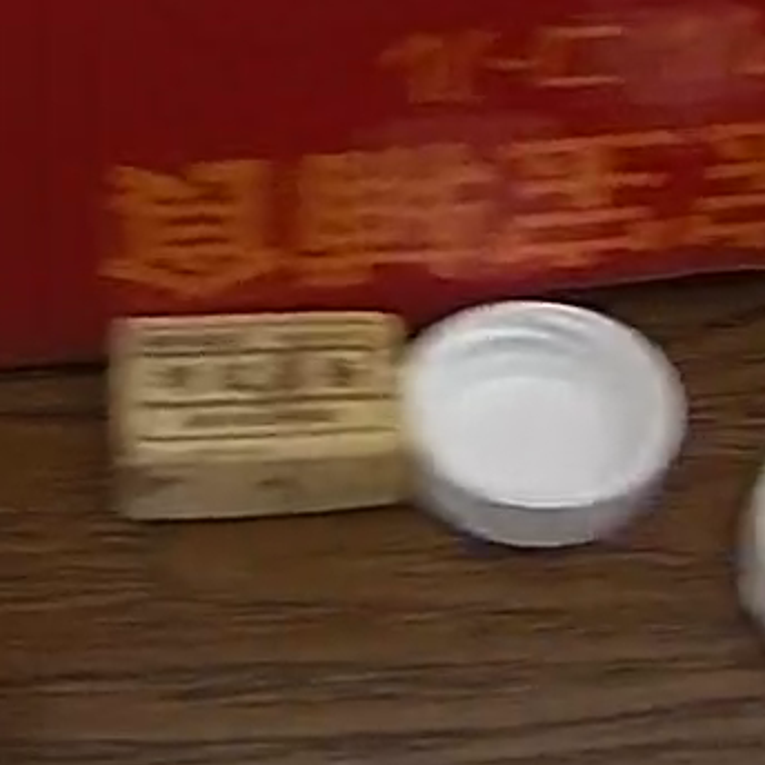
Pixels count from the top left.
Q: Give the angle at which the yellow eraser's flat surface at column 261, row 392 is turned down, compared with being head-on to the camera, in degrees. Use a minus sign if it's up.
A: -39
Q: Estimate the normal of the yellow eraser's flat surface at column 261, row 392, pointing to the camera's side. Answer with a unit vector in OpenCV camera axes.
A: (0.04, -0.63, -0.77)
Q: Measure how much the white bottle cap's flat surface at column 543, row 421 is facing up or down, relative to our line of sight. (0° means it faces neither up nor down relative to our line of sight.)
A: 38° up.
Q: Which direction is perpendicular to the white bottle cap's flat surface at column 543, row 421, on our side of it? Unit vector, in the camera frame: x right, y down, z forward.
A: (0.04, -0.63, -0.77)
